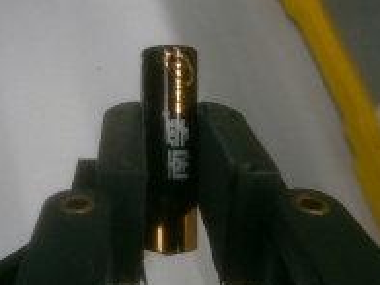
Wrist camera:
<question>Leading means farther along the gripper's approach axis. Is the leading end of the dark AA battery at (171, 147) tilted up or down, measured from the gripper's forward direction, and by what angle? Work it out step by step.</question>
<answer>Ends: upper (171, 45); lower (171, 253)
Axis, lower to upper (right, down, forward): x=0.00, y=-1.00, z=0.06
Fingers: x=-0.14, y=-0.38, z=0.91
Result: Up by 64 degrees.</answer>
